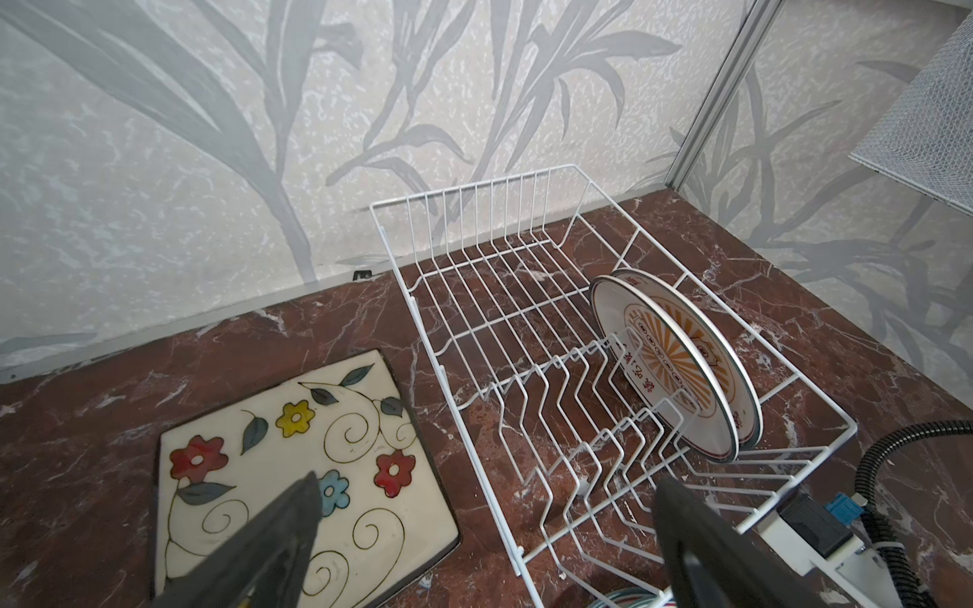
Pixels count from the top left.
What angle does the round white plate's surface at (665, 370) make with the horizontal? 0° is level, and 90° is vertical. 67 degrees
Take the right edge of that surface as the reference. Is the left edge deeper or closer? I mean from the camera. deeper
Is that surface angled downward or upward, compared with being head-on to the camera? down
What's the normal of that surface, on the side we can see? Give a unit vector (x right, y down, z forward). (-0.87, 0.49, -0.02)
